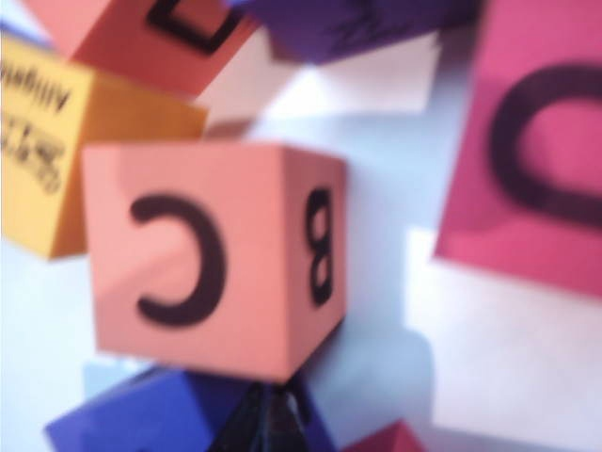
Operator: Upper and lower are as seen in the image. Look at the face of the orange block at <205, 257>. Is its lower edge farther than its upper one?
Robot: yes
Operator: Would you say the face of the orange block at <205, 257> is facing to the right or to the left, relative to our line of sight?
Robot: left
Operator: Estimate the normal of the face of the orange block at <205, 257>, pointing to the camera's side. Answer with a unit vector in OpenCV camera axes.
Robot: x=-0.35, y=0.11, z=-0.93
